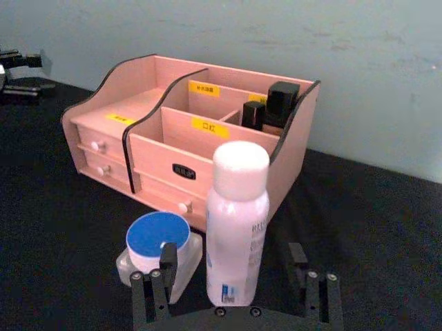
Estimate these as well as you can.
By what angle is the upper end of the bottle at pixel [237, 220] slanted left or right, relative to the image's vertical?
6° right.
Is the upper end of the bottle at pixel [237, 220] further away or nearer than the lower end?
Nearer.
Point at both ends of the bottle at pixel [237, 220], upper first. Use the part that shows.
[245, 141] and [228, 307]
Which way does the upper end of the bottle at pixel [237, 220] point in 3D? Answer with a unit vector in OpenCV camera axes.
[0.05, -0.88, -0.47]
